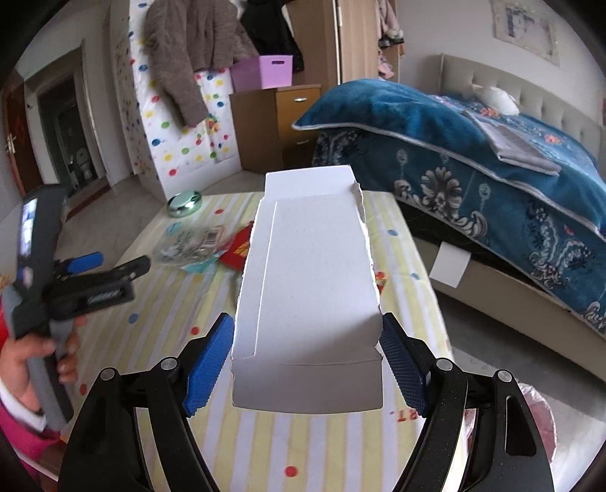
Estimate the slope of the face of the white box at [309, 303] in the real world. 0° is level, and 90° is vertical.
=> 14 degrees
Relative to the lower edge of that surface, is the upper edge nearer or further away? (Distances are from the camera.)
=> Further away
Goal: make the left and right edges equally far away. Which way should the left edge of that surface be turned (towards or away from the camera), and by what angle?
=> Turn it towards the camera by 7 degrees
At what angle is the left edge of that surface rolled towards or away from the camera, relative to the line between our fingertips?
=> Away by 7 degrees
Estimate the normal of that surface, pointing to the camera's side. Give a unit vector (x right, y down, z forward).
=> (-0.13, -0.60, -0.79)
